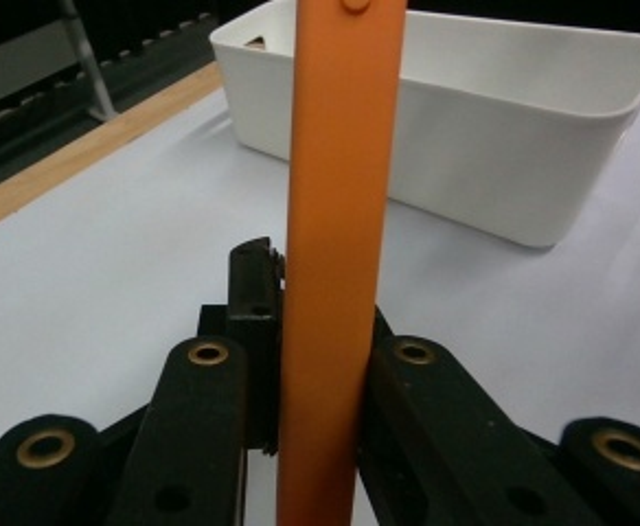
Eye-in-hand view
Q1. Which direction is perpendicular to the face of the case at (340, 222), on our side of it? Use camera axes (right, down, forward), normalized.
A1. x=0.11, y=0.28, z=-0.95

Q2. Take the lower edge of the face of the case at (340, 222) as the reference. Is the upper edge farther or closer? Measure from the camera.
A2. closer

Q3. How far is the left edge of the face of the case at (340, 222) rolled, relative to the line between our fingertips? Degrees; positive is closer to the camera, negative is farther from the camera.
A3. -3

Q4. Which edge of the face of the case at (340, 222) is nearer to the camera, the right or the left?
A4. the left edge

